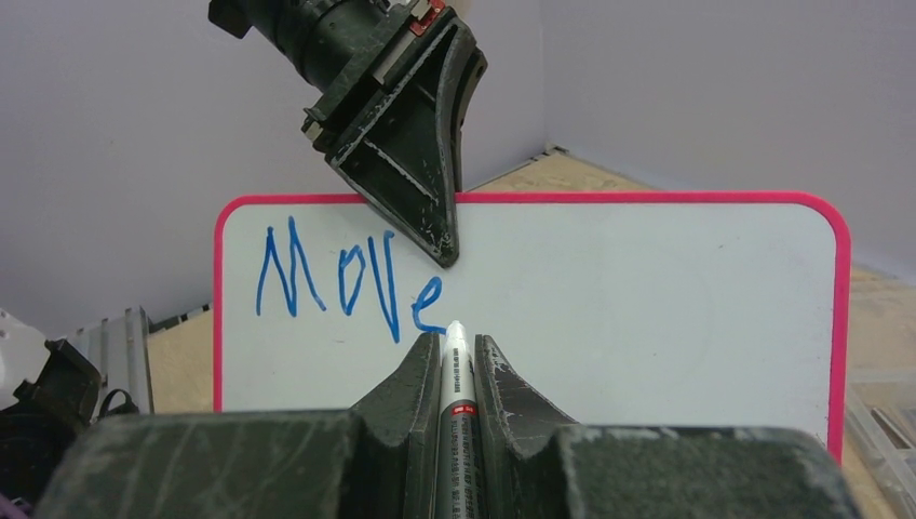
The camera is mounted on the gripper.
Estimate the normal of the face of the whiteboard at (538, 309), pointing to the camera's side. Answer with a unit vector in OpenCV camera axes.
[-0.25, -0.01, -0.97]
